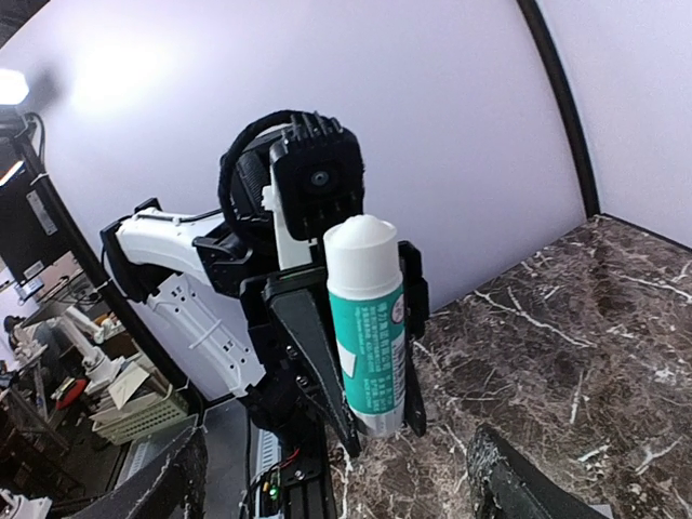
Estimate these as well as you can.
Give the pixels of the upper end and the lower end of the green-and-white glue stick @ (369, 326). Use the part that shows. (355, 216) and (381, 436)
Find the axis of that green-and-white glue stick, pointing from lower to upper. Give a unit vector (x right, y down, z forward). [-0.13, -0.91, -0.38]
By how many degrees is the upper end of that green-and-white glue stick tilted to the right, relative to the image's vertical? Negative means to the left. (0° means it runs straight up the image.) -7
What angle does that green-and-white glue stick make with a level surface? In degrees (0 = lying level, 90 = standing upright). 72°
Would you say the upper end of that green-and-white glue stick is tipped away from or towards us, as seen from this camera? towards
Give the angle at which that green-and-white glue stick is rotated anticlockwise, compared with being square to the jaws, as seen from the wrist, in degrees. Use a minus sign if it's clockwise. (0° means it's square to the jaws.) 8
